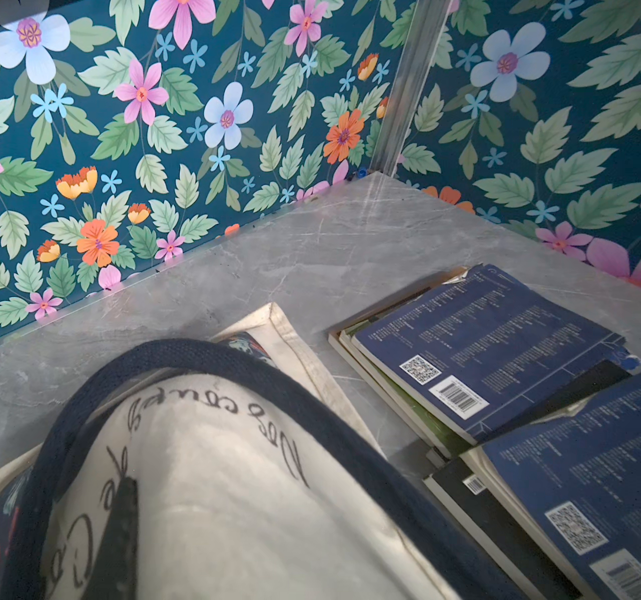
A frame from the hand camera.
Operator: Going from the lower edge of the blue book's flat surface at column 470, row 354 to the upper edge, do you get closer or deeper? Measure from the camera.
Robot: Deeper
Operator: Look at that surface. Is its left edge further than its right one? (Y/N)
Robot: N
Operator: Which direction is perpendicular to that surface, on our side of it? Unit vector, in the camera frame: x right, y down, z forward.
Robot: (0.13, -0.69, -0.71)
